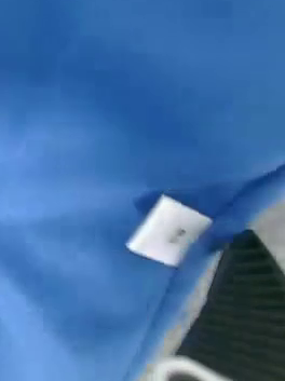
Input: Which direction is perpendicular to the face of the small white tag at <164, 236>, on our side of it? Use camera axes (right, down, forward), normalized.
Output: x=0.21, y=0.51, z=-0.83
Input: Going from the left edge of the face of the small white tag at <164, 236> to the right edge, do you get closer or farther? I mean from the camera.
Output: Farther.
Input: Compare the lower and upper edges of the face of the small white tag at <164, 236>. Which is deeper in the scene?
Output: Lower.
